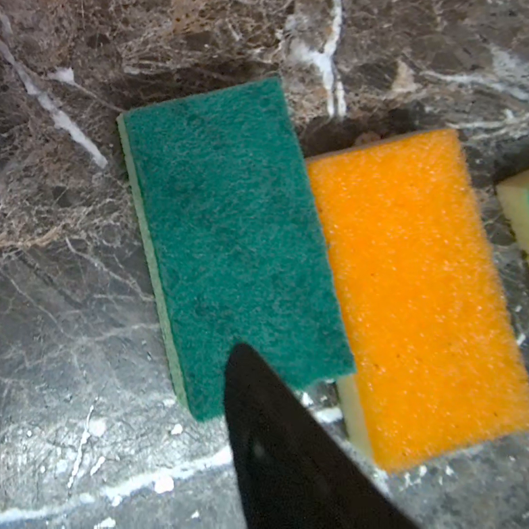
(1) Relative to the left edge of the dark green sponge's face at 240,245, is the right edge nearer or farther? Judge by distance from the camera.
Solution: Farther
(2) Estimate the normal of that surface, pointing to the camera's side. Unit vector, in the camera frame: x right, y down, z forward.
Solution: [0.45, 0.15, -0.88]
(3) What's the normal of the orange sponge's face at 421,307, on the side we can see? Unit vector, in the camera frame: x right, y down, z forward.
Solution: [0.44, 0.16, -0.89]
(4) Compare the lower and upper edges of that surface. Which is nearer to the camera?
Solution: Upper
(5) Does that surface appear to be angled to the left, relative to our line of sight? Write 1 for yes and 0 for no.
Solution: 0
